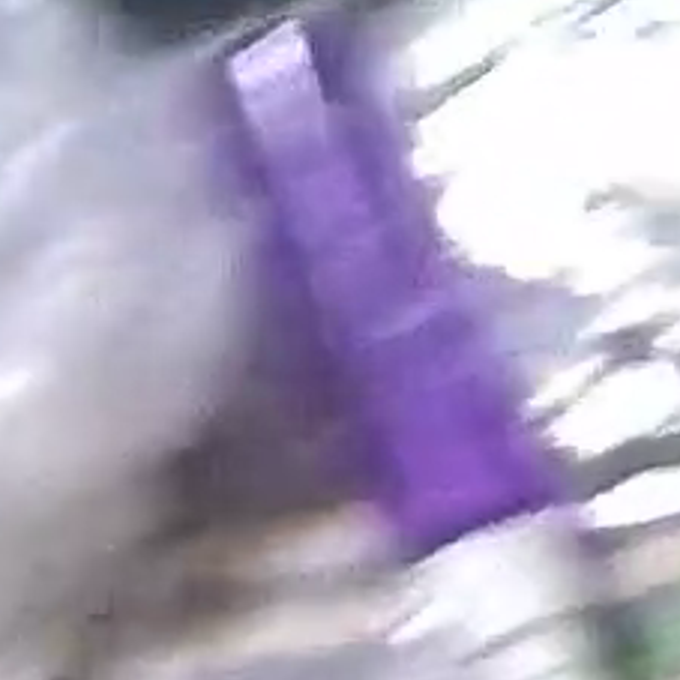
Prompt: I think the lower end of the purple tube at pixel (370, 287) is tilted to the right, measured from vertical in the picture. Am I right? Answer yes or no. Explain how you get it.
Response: Ends: lower (485, 540); upper (265, 28)
Result: Yes

